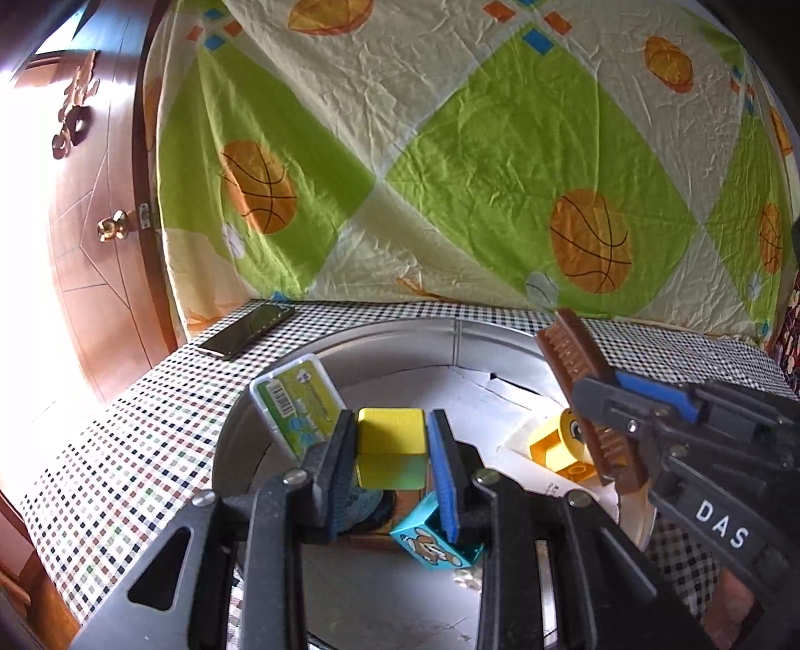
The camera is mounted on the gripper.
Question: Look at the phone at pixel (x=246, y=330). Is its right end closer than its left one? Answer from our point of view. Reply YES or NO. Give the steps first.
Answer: Ends: right (x=290, y=302); left (x=203, y=358)
Axis, left to right (right, down, forward): (0.37, -0.42, 0.83)
Result: NO

